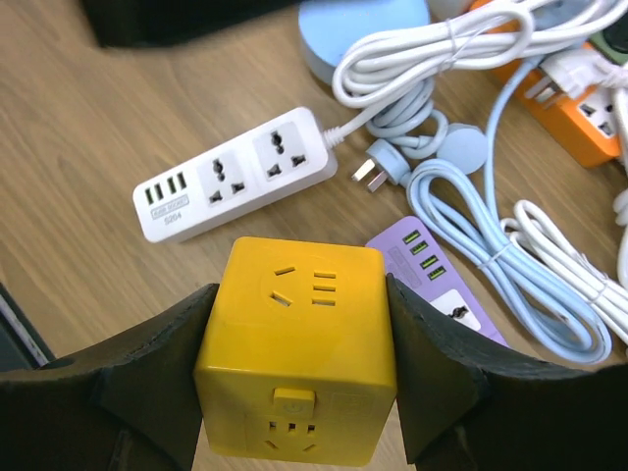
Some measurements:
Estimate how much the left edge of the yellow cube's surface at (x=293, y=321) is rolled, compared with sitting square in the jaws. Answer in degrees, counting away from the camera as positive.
-5

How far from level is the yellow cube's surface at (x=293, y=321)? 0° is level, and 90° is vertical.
44°

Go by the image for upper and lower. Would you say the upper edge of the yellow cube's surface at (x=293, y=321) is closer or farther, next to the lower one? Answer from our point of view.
farther

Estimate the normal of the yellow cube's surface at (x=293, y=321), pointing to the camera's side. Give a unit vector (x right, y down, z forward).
(0.07, -0.74, -0.66)

